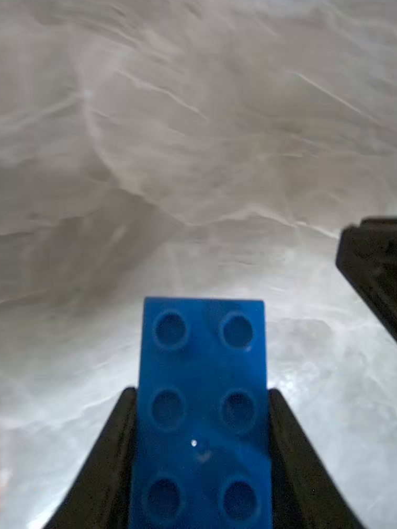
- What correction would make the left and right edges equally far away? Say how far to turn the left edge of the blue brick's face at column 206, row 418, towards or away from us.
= Turn it 5° away from us.
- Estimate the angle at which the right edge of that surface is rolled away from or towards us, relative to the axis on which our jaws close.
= 4° away from us.
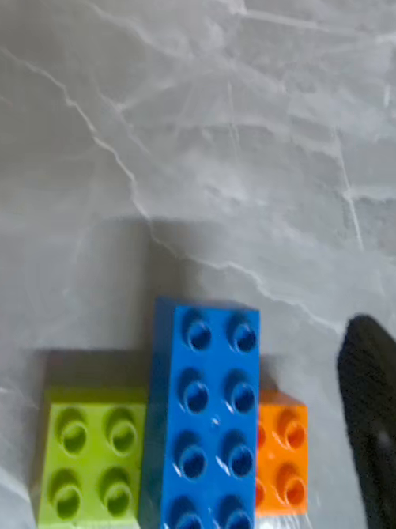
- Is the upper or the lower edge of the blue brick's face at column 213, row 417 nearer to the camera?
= The upper edge.
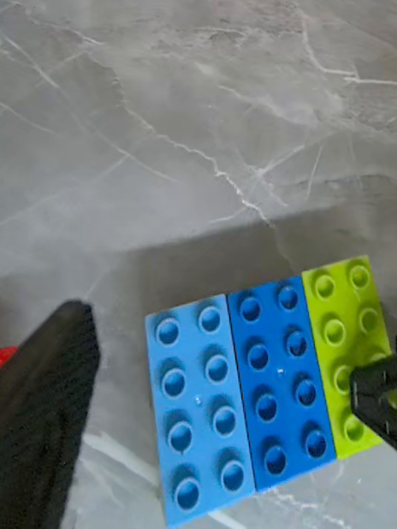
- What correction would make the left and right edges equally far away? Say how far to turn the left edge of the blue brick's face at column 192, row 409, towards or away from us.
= Turn it 6° away from us.
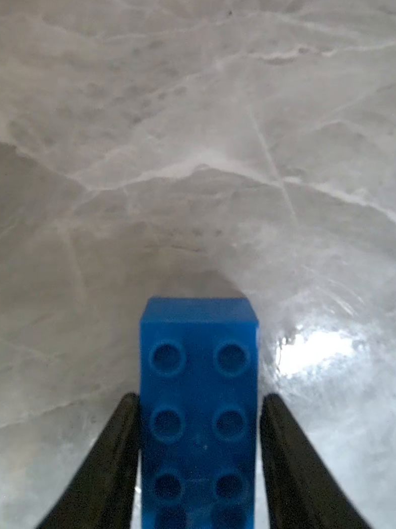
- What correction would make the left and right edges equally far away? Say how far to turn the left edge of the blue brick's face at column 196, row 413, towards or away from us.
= 0°.
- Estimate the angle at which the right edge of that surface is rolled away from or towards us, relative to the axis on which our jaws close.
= 0°.
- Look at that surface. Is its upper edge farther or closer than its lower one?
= Closer.
